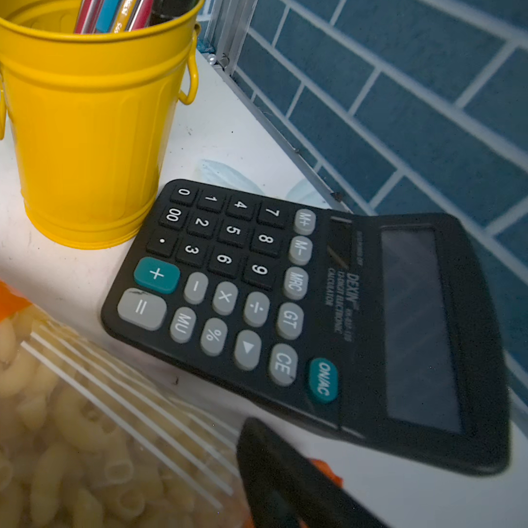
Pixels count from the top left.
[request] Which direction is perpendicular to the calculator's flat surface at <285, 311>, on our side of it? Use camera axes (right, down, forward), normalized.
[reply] [0.29, -0.63, -0.72]
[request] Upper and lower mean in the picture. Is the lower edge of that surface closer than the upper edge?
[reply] yes
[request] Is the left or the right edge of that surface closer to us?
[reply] the left edge
